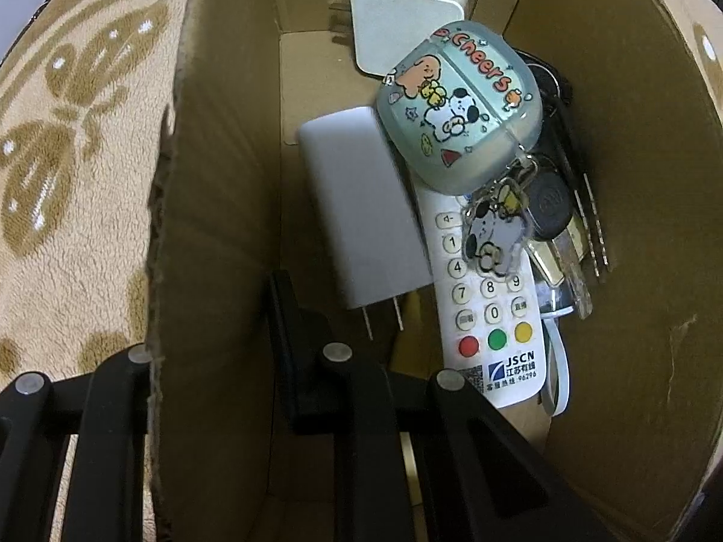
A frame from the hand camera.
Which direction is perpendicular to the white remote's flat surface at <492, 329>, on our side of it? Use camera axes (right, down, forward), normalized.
(0.03, -0.25, -0.97)
